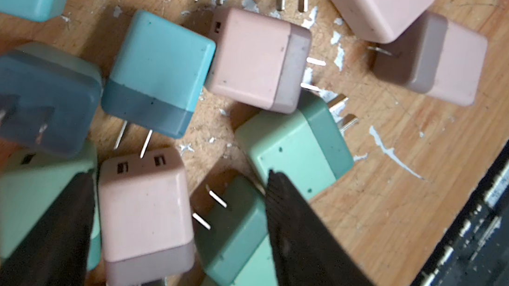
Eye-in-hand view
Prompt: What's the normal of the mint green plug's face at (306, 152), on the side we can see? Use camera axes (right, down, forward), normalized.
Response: (0.37, 0.37, -0.85)

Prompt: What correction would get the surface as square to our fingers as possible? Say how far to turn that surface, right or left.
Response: Turn it left by 9°

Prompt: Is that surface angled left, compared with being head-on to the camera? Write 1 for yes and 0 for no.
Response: 0

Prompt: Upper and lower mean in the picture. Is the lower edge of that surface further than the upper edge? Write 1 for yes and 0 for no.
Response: 1

